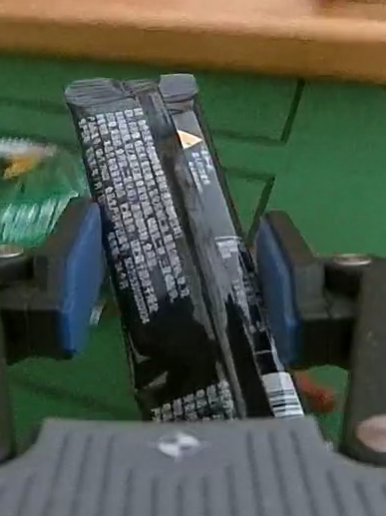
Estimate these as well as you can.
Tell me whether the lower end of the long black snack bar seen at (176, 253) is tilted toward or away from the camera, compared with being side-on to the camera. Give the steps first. Ends: lower (225, 439); upper (130, 65)
Axis, upper to lower (right, down, forward): [0.23, 0.85, -0.47]
Result: toward the camera
